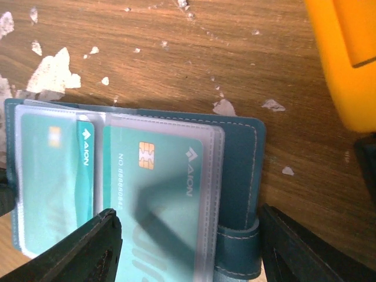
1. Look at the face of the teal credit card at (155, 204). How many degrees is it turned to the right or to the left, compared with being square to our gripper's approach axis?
29 deg left
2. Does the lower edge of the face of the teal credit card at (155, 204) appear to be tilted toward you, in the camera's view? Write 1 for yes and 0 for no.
0
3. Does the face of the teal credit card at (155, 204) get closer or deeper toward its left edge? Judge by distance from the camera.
deeper
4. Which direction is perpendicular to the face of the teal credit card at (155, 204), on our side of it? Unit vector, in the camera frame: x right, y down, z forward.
x=-0.46, y=0.12, z=-0.88
